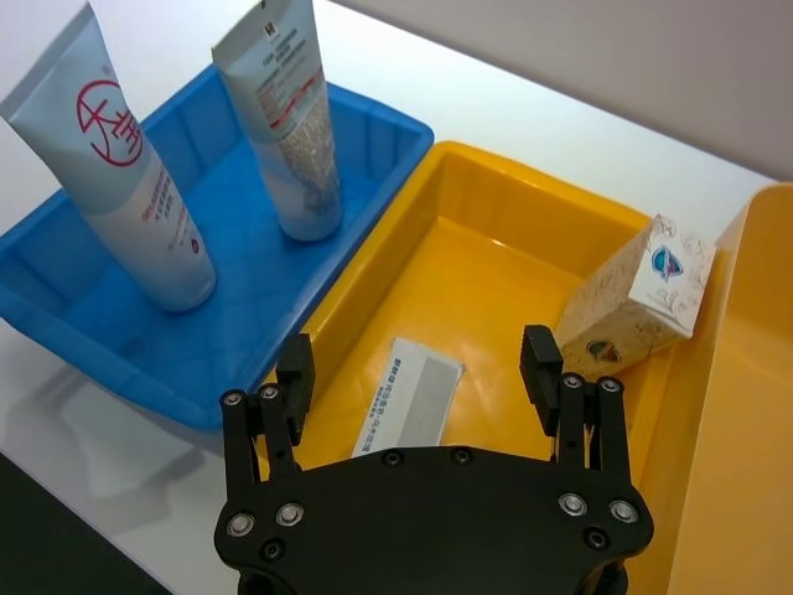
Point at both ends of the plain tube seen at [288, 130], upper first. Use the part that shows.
[256, 1] and [315, 241]

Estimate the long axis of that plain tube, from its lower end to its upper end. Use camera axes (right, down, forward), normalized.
[0.03, -0.40, -0.92]

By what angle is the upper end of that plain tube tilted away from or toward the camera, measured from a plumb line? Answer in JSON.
{"direction": "toward", "degrees": 6}

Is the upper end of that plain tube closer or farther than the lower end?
closer

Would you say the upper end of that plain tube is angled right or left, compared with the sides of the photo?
left

